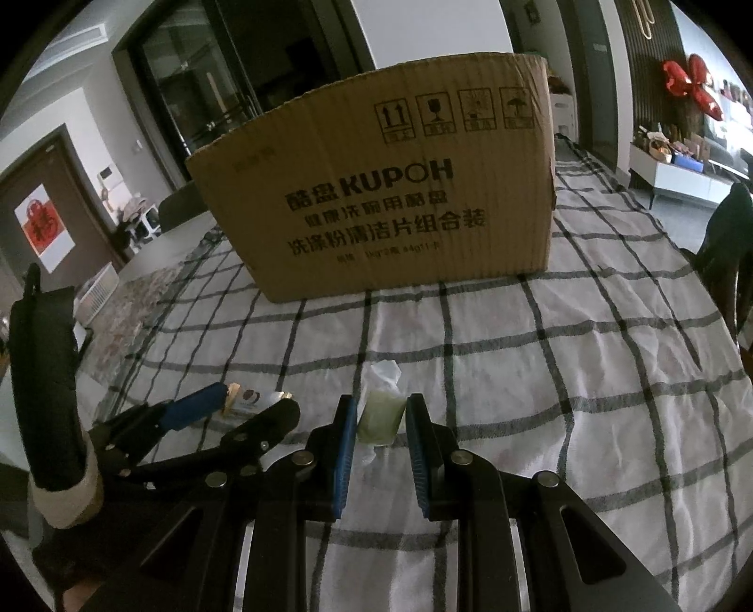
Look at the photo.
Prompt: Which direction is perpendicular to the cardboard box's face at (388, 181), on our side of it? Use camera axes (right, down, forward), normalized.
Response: (-0.13, 0.74, -0.67)

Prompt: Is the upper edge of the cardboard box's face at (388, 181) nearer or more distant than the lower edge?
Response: Nearer

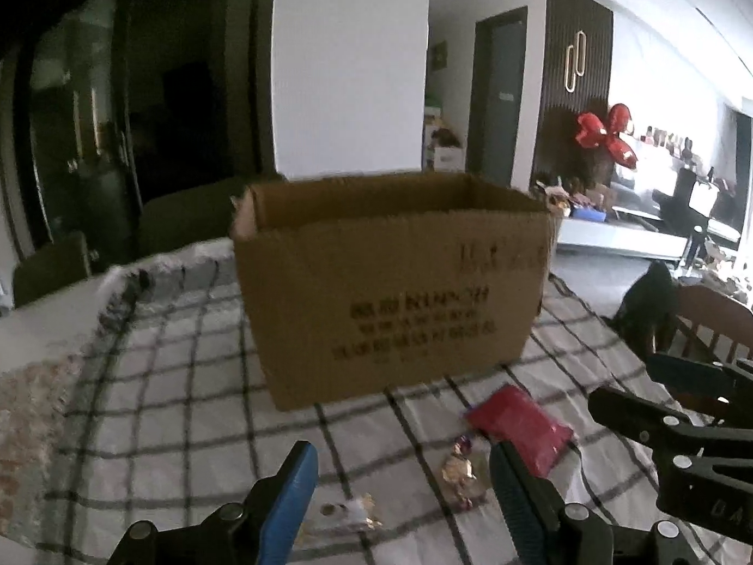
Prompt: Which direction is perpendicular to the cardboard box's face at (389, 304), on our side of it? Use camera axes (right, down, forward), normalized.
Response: (0.25, 0.49, -0.84)

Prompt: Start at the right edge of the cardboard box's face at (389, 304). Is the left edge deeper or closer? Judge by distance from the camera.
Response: Closer

